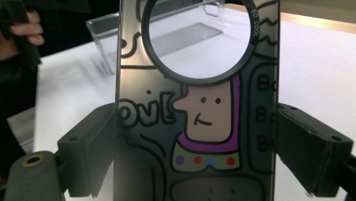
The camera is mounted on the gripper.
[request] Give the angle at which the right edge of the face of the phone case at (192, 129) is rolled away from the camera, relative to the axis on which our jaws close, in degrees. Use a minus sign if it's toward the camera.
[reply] -1
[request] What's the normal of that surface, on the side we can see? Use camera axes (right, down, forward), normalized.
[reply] x=-0.02, y=0.01, z=-1.00
